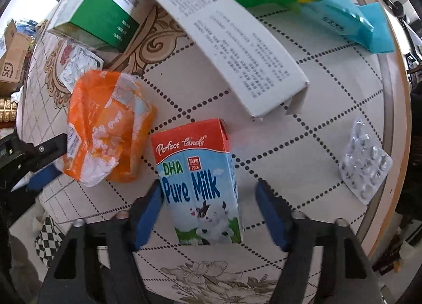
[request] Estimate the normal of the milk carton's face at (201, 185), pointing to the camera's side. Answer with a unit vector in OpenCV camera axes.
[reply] (-0.18, 0.12, -0.98)
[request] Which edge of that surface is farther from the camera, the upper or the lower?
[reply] lower
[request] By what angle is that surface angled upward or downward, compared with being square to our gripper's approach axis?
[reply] 12 degrees up
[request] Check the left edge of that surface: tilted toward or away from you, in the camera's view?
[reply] away
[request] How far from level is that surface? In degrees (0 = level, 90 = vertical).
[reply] 0 degrees
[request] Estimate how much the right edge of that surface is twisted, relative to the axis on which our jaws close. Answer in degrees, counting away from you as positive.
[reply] -11
